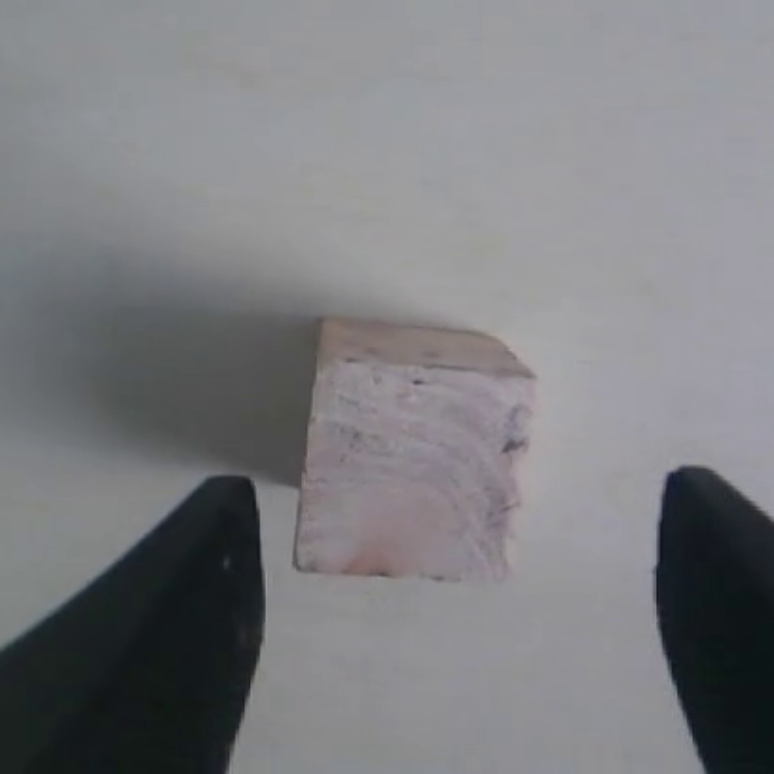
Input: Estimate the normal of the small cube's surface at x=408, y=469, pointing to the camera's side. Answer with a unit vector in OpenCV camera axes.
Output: [0.06, 0.18, -0.98]
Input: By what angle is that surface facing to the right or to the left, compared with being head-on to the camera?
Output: 5 degrees to the right
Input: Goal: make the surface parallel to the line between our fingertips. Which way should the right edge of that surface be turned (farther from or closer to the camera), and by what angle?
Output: Turn it 6 degrees closer to the camera
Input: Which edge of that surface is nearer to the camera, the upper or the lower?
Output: The upper edge
